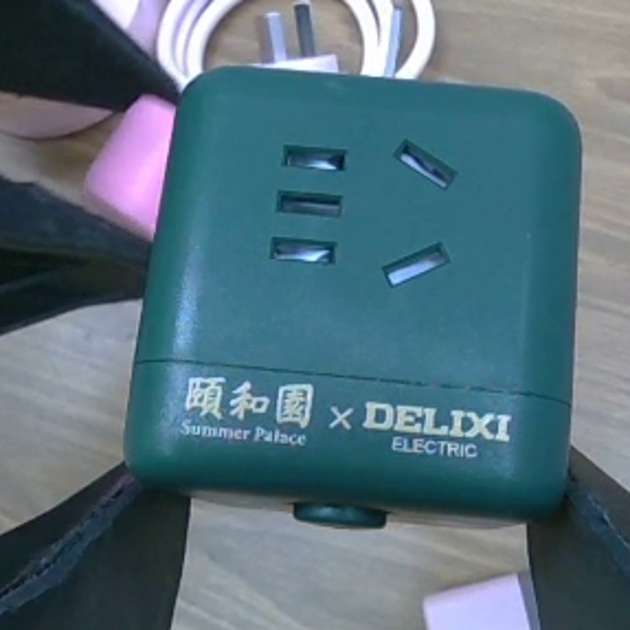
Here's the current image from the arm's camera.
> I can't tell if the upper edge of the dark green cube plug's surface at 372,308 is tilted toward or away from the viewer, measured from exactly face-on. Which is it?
Away.
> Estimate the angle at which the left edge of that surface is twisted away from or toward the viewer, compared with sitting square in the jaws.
Toward by 2 deg.
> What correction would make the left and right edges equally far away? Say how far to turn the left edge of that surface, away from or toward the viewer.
0 deg.
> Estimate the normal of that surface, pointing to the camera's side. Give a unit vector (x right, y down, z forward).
x=-0.06, y=-0.25, z=-0.97
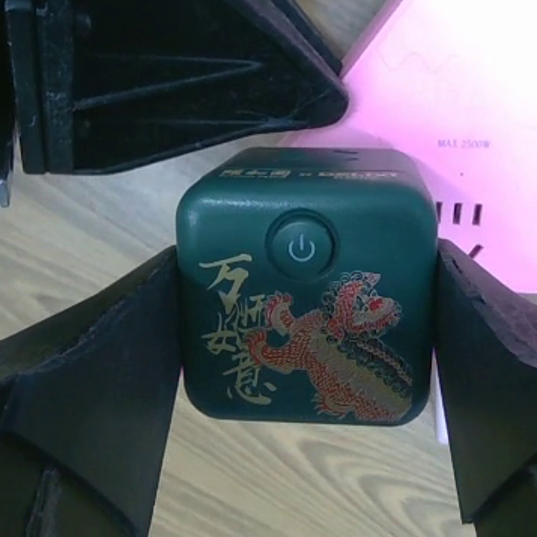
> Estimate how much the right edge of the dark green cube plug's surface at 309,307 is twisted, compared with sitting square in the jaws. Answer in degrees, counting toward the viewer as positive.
1
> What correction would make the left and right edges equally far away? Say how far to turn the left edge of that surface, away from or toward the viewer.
Turn it toward the viewer by 3 deg.
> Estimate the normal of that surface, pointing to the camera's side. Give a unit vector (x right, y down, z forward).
x=-0.11, y=0.35, z=-0.93
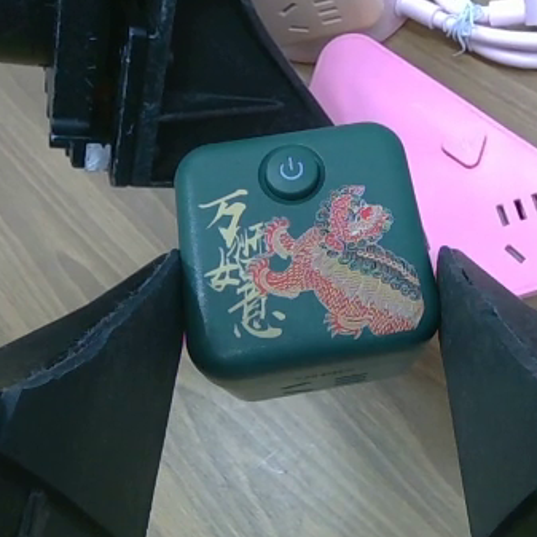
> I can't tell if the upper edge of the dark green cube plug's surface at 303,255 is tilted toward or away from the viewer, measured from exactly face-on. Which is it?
Away.
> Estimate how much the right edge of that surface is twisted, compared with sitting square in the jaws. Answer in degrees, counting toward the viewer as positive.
-3
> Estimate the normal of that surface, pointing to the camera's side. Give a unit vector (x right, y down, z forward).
x=-0.06, y=-0.28, z=-0.96
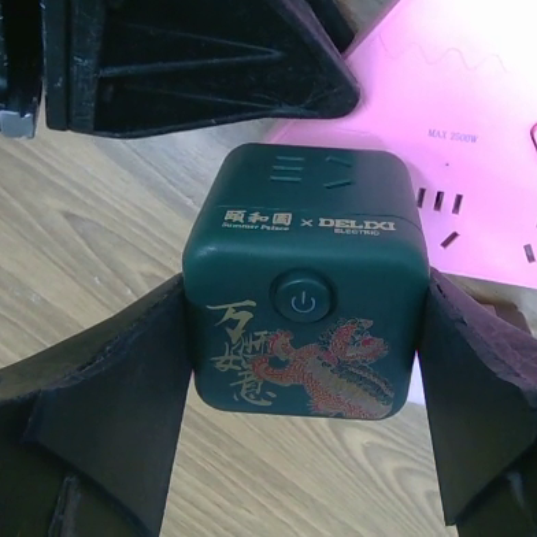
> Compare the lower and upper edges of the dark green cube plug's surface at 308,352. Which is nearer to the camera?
Upper.
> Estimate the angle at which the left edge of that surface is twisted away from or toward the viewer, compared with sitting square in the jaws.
0 deg.
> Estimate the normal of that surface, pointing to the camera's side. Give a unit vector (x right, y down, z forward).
x=-0.10, y=0.54, z=-0.84
